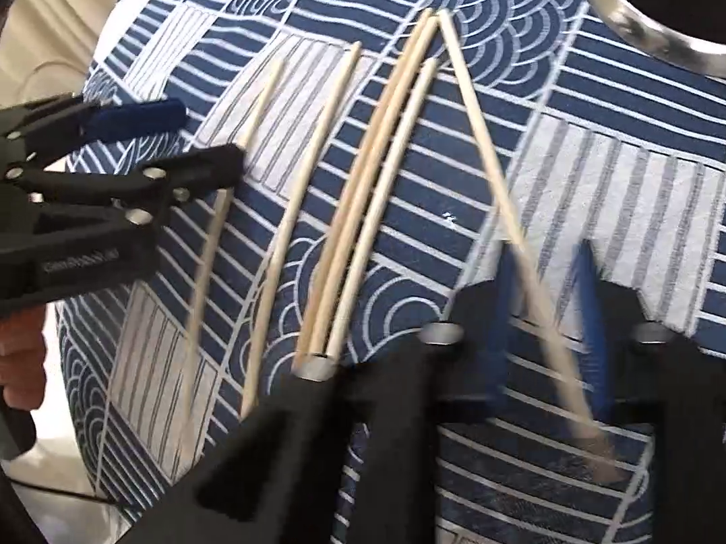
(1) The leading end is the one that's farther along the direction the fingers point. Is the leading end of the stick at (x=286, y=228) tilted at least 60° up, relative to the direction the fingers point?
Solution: No.
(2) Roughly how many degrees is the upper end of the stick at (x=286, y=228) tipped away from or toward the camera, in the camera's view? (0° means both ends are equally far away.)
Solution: 8° away from the camera.
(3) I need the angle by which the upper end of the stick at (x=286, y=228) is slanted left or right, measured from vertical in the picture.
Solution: 17° right.
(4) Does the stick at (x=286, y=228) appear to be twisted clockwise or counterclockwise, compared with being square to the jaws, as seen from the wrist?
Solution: Clockwise.
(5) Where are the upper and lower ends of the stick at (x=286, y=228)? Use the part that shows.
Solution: (x=359, y=44) and (x=246, y=420)
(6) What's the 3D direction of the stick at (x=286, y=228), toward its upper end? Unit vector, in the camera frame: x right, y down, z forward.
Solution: x=0.27, y=-0.96, z=0.07
